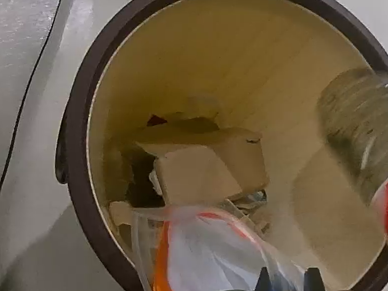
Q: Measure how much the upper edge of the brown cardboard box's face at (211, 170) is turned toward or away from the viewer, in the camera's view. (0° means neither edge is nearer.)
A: 13° away
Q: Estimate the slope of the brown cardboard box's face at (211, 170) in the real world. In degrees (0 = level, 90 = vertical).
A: 25°
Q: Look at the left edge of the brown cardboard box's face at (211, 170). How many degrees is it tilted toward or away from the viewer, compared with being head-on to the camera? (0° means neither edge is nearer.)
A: 41° toward
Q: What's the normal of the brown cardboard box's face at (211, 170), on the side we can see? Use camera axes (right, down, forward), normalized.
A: (0.61, -0.22, -0.76)
